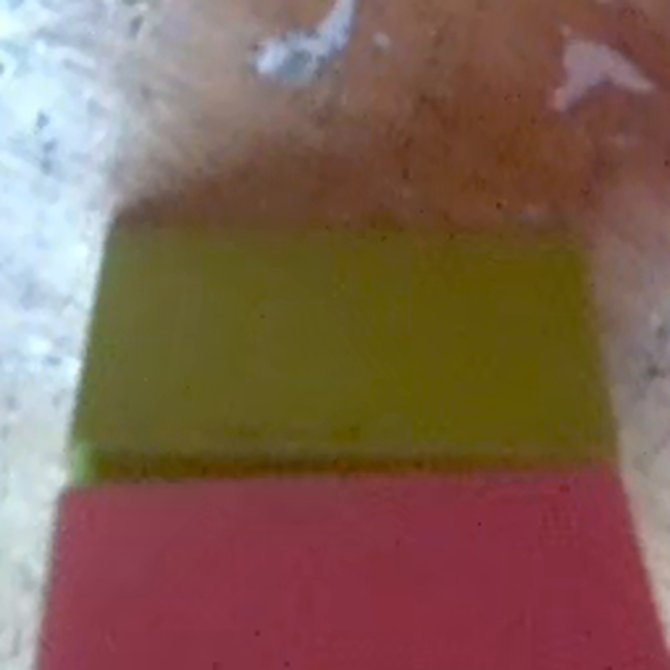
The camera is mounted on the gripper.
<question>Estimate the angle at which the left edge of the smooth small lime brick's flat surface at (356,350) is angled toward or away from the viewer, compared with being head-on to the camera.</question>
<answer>0 degrees.</answer>
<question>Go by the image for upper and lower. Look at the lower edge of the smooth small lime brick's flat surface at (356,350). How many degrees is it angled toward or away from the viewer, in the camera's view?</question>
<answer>51 degrees toward.</answer>
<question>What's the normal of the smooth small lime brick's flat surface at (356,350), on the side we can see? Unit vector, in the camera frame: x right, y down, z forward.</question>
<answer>[-0.01, -0.78, -0.62]</answer>
